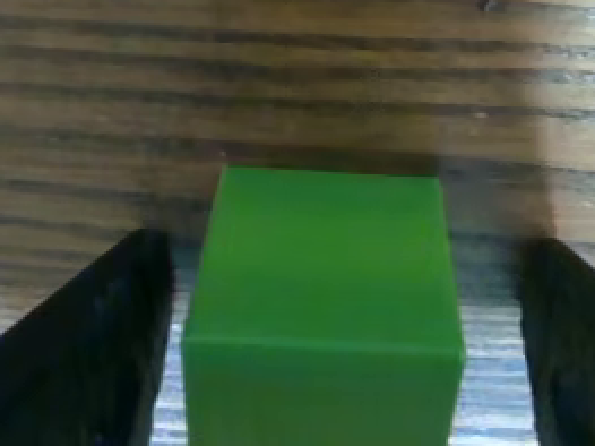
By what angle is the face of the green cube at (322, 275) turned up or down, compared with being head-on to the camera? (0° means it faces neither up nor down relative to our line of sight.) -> 46 degrees up
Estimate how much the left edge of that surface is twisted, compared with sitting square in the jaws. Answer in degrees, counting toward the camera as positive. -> 6
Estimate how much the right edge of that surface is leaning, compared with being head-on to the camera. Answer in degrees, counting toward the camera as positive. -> -4
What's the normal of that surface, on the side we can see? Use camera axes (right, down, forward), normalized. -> x=0.04, y=-0.76, z=-0.65
